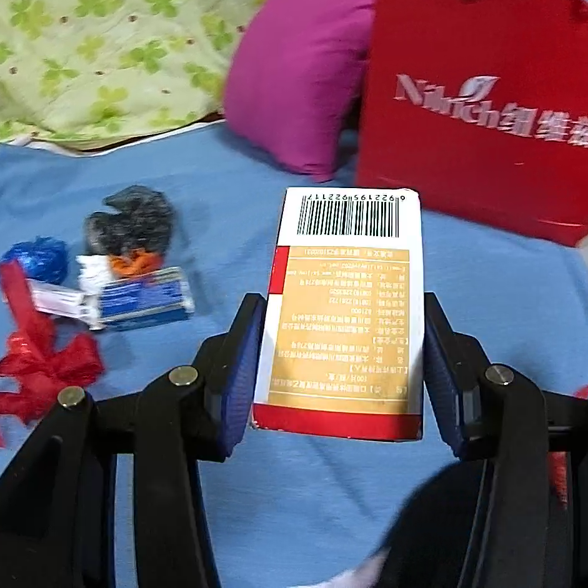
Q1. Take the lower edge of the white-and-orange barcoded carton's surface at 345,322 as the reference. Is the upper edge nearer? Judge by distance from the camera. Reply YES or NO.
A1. NO

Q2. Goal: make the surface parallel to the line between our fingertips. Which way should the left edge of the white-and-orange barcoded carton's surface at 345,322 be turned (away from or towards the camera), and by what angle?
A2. Turn it towards the camera by 4°.

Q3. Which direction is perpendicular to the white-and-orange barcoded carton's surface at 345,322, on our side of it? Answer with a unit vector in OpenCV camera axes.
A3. [-0.15, -0.35, -0.93]

